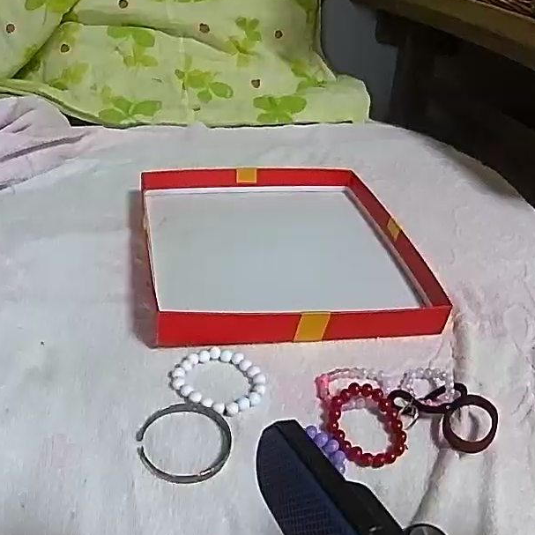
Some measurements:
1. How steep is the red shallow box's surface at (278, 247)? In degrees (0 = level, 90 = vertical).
1°
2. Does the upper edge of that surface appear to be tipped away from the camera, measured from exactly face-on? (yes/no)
Yes
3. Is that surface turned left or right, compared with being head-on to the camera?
Right
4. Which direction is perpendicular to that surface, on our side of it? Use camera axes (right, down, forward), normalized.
x=0.13, y=-0.82, z=-0.55
